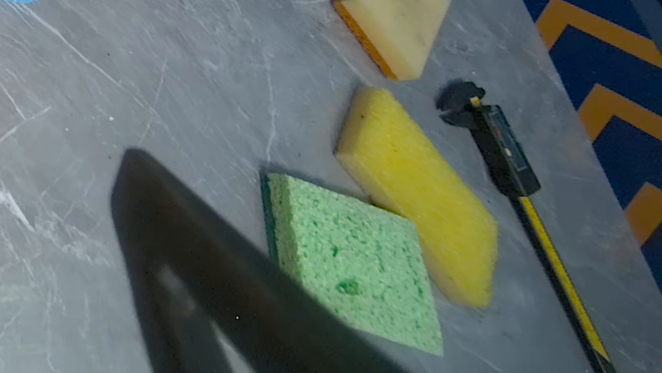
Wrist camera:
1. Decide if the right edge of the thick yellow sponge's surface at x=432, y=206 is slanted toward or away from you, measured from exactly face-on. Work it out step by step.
Normal (right, down, forward): (0.81, -0.02, -0.59)
Result: Away from me
